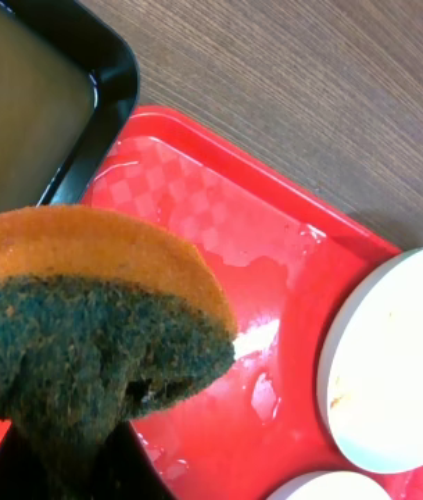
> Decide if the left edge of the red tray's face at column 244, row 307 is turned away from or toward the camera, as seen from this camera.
Toward the camera.
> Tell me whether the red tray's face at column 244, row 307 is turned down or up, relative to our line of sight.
Down.
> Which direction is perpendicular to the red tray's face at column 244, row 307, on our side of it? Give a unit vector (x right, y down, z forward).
[0.59, 0.11, -0.80]
